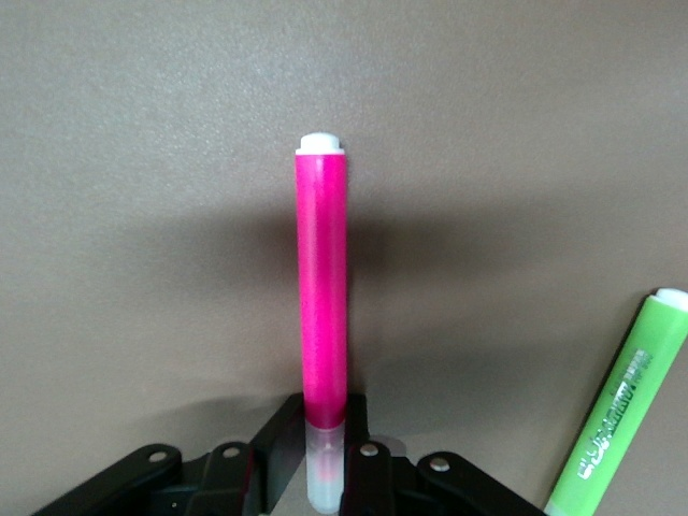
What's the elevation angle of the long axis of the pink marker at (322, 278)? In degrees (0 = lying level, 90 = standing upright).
1 degree

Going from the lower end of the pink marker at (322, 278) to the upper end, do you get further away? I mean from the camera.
nope

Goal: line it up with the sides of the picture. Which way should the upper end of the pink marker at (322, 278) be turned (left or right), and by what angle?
turn it 1 degree right

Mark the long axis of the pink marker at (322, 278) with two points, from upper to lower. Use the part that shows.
(319, 132) and (326, 428)

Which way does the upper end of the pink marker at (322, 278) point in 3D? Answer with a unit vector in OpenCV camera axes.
x=-0.01, y=-0.97, z=-0.23

